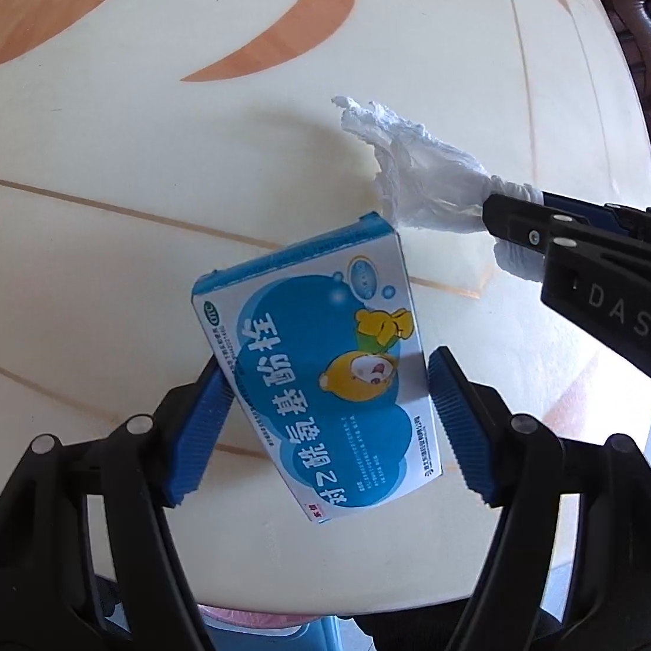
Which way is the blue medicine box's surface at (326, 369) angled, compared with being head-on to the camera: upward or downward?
Downward.
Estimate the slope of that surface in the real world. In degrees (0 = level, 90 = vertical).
23 degrees.
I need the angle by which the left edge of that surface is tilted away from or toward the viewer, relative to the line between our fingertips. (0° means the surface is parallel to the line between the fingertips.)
Toward the viewer by 7 degrees.
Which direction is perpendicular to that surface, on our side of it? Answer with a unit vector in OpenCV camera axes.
[0.12, 0.41, -0.90]
